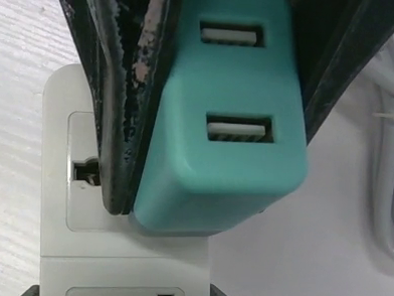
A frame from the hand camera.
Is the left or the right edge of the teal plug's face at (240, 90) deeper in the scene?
right

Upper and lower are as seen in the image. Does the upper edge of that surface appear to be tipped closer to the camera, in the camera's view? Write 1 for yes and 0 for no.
0

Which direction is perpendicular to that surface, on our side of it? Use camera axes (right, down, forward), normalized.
[0.29, -0.34, -0.89]

